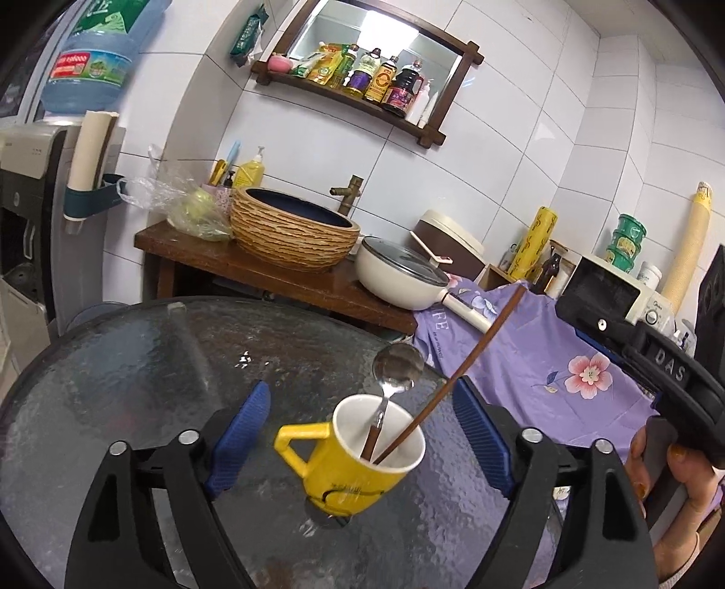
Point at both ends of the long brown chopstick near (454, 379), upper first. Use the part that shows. (523, 285) and (374, 463)
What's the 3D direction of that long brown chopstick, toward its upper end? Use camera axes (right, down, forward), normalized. [0.55, -0.81, -0.18]
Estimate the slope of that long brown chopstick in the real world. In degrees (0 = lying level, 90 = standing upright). 76 degrees
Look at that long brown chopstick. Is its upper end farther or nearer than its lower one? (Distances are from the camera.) nearer
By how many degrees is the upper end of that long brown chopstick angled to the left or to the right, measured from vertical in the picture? 40 degrees right
